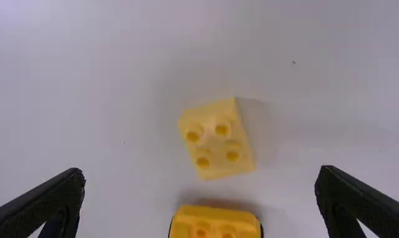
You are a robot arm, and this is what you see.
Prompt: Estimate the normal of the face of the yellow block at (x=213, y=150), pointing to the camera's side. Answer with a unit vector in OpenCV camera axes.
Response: [-0.10, 0.39, -0.91]

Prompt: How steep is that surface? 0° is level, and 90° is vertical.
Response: 4 degrees

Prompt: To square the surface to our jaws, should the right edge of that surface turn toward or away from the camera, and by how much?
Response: turn it 5 degrees away from the camera

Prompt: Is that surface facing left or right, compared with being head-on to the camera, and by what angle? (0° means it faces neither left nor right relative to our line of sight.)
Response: 3 degrees left

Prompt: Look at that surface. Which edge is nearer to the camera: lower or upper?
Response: upper

